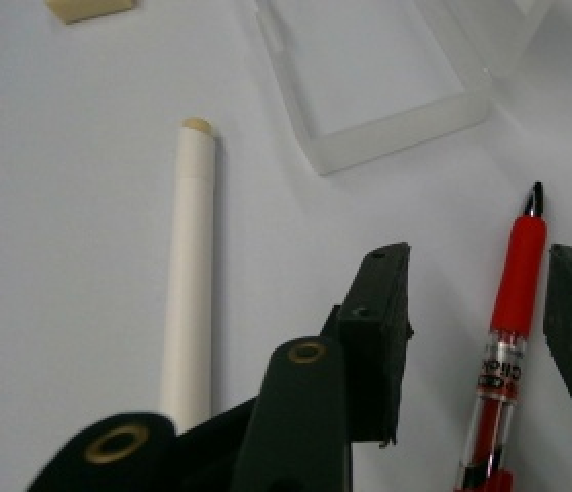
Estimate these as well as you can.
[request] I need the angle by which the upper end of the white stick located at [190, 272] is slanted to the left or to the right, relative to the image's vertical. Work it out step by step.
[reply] Ends: upper [197, 119]; lower [184, 431]
Result: right by 2 degrees
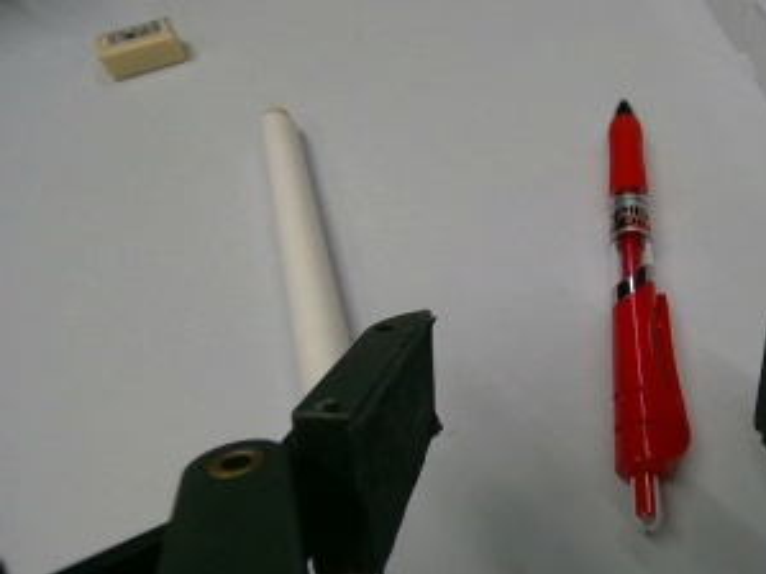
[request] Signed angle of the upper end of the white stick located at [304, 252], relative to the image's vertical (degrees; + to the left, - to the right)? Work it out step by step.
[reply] Ends: upper [275, 108]; lower [332, 385]
Result: 12
